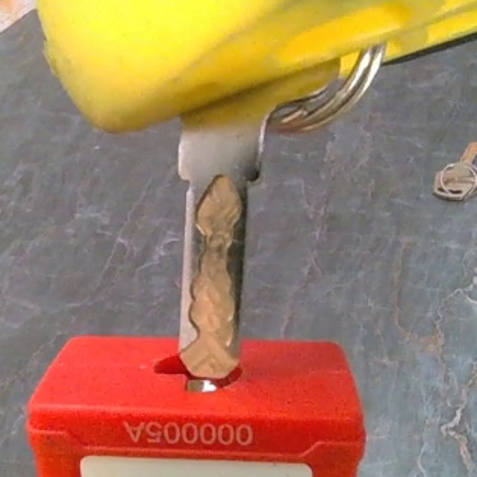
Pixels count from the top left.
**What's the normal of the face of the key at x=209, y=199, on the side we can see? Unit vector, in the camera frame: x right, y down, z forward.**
[-0.16, 0.13, -0.98]

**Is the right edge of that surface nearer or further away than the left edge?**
nearer

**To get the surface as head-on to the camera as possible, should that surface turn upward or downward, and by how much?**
turn it 4° upward

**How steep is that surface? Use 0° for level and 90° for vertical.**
52°

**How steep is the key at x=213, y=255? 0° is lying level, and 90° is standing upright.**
51°

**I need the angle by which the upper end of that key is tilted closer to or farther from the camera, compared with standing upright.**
35° farther from the camera

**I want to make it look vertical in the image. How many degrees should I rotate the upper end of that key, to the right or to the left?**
turn it 3° to the left

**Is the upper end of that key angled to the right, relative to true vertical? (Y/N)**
Y

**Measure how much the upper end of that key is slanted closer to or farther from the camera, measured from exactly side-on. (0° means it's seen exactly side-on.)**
9° closer to the camera

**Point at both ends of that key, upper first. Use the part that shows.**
x=220, y=113 and x=207, y=390

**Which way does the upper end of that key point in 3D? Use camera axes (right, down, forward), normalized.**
[0.05, -0.99, -0.13]

